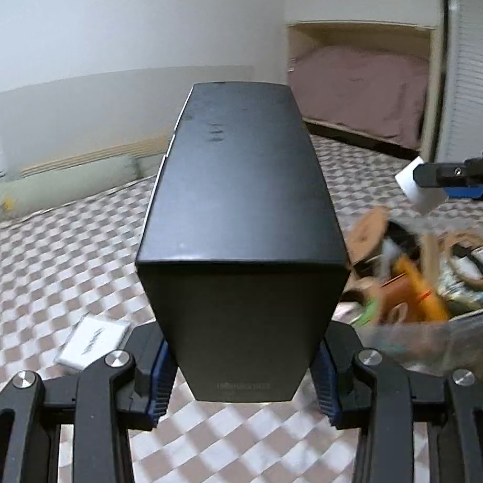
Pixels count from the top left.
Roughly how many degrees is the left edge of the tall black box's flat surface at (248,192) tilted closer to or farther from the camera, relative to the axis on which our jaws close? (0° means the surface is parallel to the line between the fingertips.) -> 1 deg farther from the camera
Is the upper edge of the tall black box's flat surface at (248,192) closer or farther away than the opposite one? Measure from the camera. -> farther away
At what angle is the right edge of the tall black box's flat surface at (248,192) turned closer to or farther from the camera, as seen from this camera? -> 1 deg farther from the camera
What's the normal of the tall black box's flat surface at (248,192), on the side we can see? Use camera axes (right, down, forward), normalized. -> x=-0.01, y=-0.67, z=-0.74
